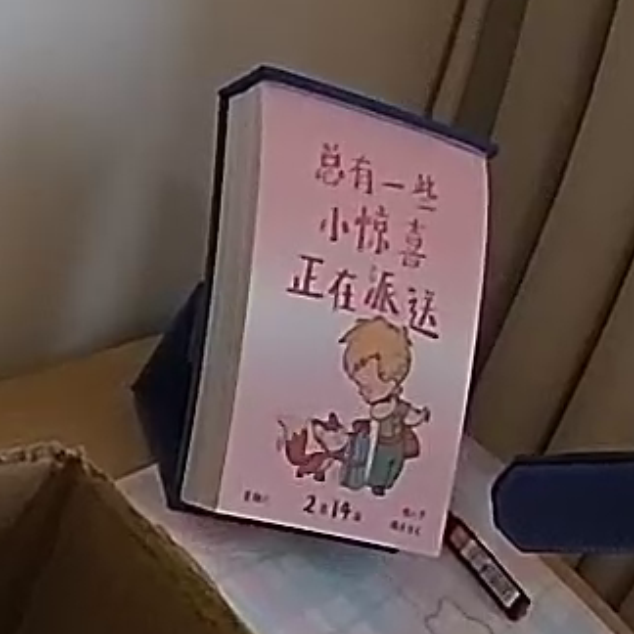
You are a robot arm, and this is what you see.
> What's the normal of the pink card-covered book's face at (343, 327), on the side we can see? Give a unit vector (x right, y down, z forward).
(0.46, 0.05, -0.89)
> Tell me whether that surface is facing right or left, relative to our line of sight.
Right
